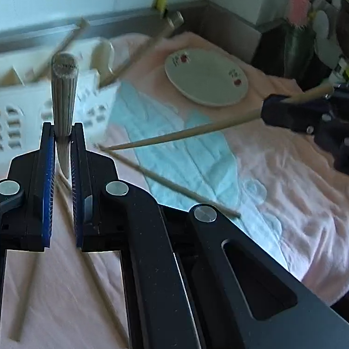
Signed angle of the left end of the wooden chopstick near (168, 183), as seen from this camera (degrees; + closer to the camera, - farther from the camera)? 1
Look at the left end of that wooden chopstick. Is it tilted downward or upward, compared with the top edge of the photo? upward
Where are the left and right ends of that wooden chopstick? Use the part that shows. (96, 145) and (240, 216)
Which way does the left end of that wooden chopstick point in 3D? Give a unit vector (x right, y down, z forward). [-0.89, -0.45, -0.03]
